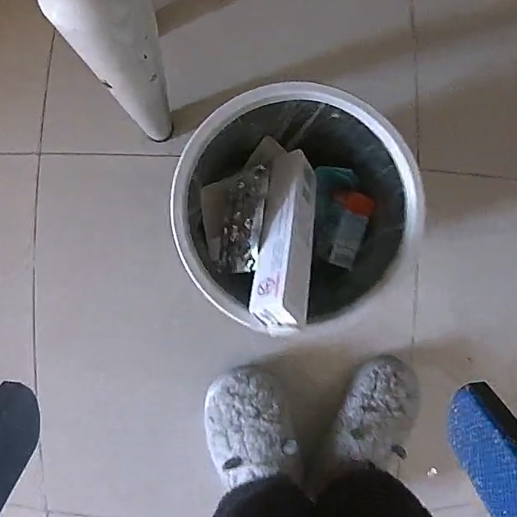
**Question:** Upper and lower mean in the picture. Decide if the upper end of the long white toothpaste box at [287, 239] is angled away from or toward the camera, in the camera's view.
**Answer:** away

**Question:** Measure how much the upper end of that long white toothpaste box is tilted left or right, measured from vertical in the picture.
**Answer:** right by 7 degrees

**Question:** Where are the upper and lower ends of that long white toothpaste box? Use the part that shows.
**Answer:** [297, 150] and [275, 328]

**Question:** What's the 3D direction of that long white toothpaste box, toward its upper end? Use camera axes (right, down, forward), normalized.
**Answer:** [0.13, -0.78, 0.61]

